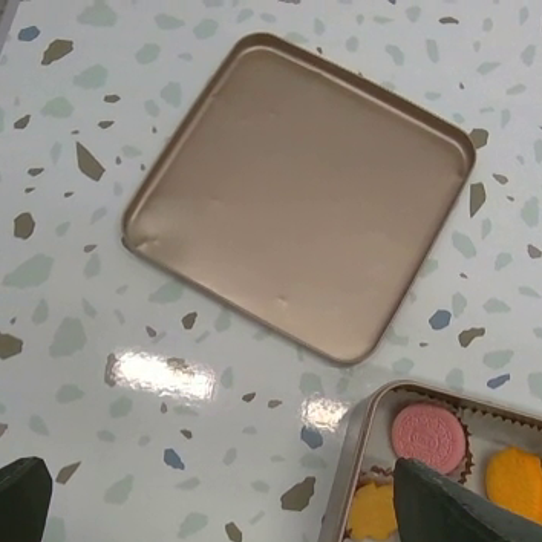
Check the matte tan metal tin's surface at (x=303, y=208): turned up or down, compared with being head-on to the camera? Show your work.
Normal (right, down, forward): [0.05, -0.35, -0.94]
Result: up

